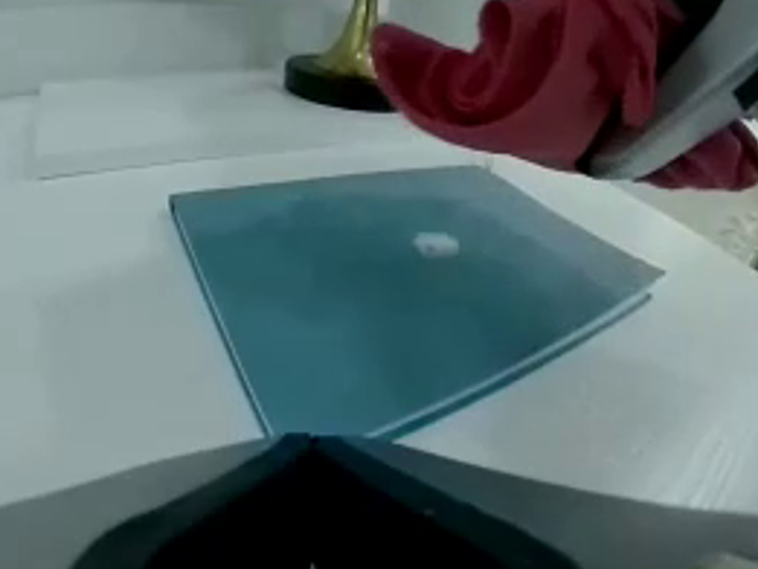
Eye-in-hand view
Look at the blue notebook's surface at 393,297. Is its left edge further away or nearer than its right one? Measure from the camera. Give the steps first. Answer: Normal (right, down, forward): [0.21, -0.77, -0.60]
Result: Nearer.
